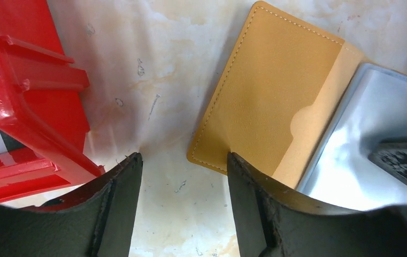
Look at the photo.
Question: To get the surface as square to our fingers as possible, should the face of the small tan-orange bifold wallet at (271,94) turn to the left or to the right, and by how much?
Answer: 0°

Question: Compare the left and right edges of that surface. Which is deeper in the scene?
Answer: the right edge

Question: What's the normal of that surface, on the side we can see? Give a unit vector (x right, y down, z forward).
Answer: x=0.09, y=0.16, z=-0.98

